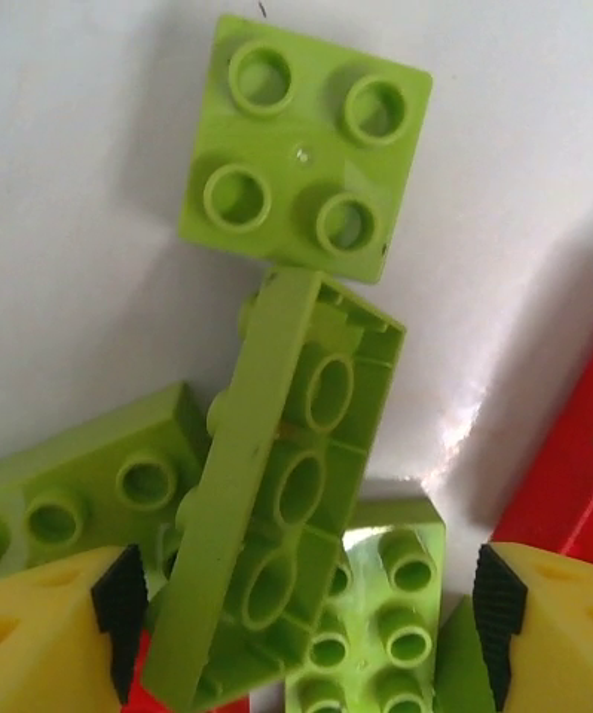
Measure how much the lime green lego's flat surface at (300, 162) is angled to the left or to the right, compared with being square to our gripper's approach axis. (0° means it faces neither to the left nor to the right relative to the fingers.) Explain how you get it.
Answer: Normal (right, down, forward): (0.06, 0.23, -0.97)
Fingers: (0.01, -0.43, 0.90)
Result: 4° right
